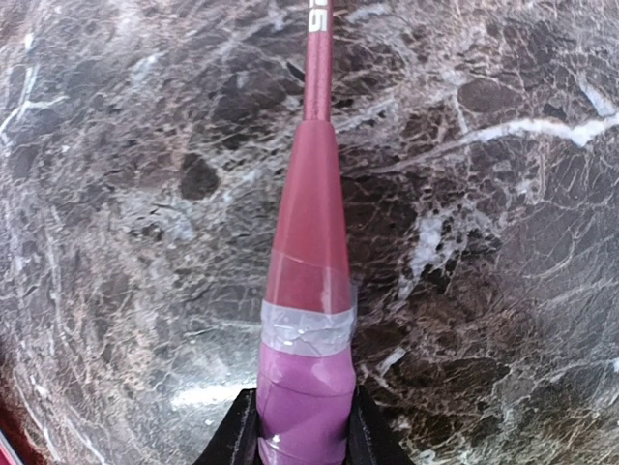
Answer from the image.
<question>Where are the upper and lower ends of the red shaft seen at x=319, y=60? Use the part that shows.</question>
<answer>x=320, y=0 and x=317, y=120</answer>
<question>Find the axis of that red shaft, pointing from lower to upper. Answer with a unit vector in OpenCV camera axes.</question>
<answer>(0.04, -1.00, 0.09)</answer>
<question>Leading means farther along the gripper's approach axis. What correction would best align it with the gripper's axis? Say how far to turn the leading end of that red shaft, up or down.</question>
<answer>Turn it down by 60 deg</answer>
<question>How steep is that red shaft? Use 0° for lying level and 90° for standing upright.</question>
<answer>9 deg</answer>
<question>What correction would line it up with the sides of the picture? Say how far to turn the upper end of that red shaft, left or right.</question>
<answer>Turn it left by 1 deg</answer>
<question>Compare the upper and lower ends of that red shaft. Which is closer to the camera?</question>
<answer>Lower</answer>
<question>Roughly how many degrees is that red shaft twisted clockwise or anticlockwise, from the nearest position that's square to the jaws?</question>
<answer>Clockwise by 3 deg</answer>
